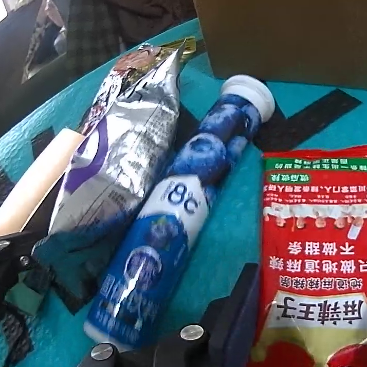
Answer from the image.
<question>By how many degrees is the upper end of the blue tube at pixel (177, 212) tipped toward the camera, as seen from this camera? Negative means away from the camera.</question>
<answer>-24</answer>
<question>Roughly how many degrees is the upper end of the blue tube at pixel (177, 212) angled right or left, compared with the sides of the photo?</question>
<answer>right by 28°</answer>
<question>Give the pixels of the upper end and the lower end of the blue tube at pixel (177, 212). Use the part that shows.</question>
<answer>(258, 80) and (114, 351)</answer>
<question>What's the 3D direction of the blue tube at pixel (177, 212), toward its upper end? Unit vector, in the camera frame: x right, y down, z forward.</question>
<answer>x=0.47, y=-0.78, z=0.41</answer>
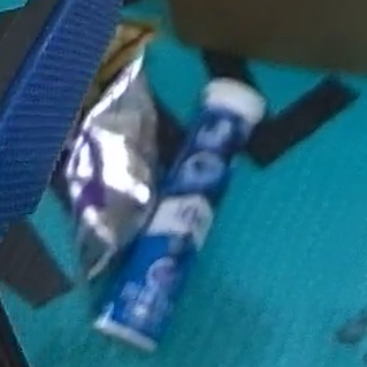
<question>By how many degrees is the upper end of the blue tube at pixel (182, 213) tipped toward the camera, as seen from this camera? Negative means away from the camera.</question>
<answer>-19</answer>
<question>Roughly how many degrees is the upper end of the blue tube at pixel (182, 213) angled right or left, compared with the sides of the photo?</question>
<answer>right by 26°</answer>
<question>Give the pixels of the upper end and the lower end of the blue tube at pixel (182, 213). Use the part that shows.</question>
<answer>(246, 80) and (118, 343)</answer>
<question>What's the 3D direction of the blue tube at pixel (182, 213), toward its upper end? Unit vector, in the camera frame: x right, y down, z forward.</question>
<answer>x=0.41, y=-0.85, z=0.35</answer>
